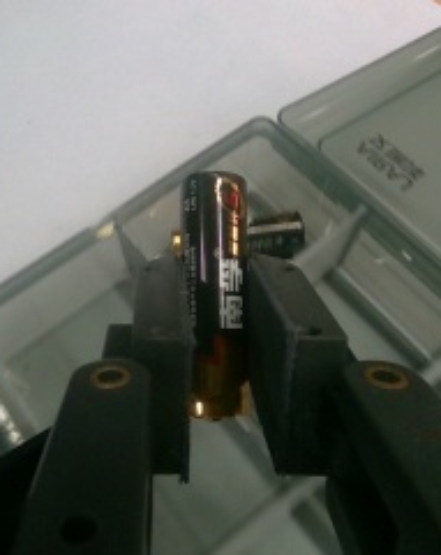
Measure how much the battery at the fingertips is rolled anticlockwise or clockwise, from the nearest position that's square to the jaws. Anticlockwise by 2 degrees
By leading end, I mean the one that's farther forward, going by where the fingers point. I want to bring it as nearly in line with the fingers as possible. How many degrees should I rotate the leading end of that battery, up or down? Turn it down by 69 degrees
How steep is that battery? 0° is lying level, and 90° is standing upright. 23 degrees
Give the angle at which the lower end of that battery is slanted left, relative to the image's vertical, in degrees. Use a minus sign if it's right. -2
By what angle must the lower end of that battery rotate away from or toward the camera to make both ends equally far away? Turn it away from the camera by 1 degree
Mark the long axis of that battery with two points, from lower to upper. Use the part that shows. (221, 417) and (214, 171)
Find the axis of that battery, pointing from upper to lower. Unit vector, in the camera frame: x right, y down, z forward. (0.03, 1.00, -0.04)
